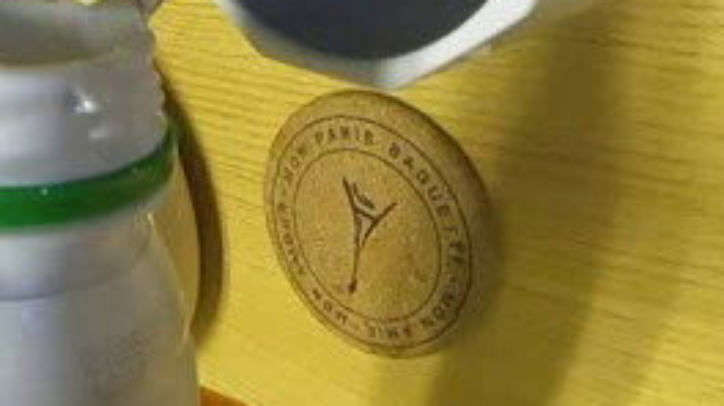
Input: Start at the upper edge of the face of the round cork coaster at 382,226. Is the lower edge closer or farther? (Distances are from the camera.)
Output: farther
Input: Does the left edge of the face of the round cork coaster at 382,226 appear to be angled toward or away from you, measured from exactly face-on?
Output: away
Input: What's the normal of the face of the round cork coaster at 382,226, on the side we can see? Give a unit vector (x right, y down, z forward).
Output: (-0.67, 0.30, -0.68)
